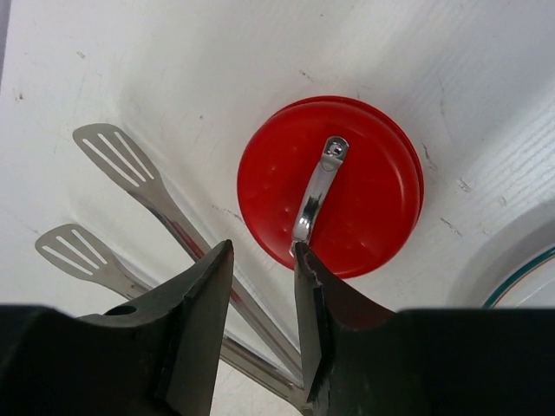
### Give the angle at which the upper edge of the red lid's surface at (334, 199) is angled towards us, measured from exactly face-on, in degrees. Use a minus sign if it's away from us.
22

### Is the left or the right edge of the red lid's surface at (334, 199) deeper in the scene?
The left edge

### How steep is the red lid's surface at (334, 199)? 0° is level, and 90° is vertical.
2°

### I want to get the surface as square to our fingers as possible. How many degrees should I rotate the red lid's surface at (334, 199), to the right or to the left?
Turn it 23° to the right

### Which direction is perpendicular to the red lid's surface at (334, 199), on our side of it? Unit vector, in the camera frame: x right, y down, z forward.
x=-0.36, y=0.38, z=-0.85

